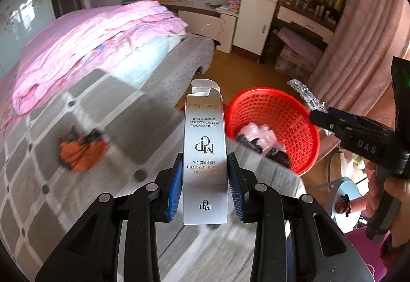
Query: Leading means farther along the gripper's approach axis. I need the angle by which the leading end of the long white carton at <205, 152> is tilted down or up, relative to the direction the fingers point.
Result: up by 45 degrees
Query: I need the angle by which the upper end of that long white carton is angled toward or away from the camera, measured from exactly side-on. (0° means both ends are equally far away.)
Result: away by 22 degrees
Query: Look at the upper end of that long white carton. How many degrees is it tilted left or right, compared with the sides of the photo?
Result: 0 degrees
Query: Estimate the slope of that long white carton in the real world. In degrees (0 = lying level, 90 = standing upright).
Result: 7 degrees
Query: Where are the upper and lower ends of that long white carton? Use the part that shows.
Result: <204, 79> and <205, 224>
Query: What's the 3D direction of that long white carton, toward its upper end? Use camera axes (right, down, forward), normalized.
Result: x=-0.01, y=-0.93, z=0.37
